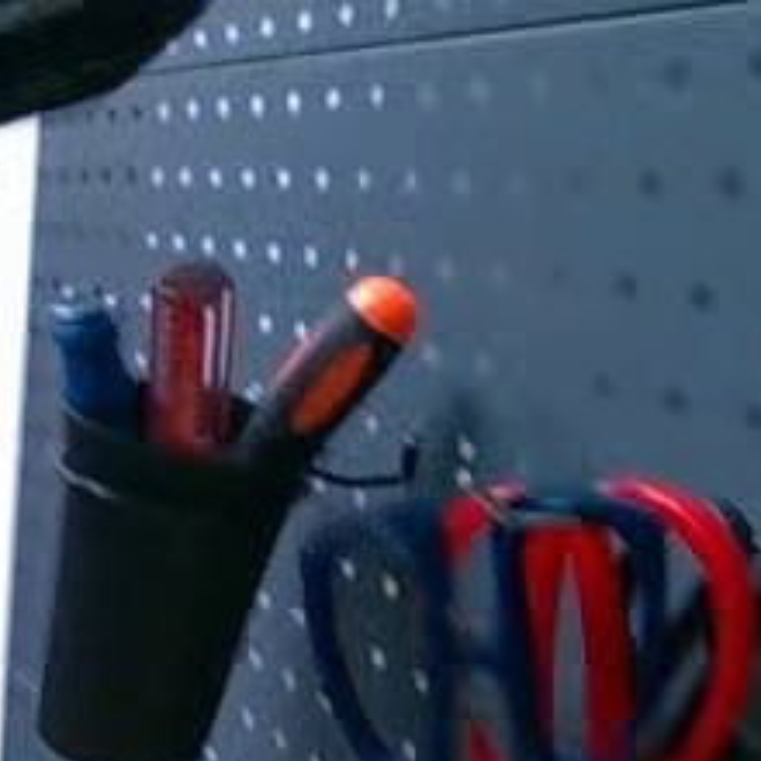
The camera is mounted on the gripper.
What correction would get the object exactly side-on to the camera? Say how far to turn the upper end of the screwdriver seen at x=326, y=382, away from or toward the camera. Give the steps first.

Ends: upper x=406, y=288; lower x=251, y=471
Axis, lower to upper (right, down, forward): (0.65, -0.75, -0.09)
Result: Turn it 6° away from the camera.

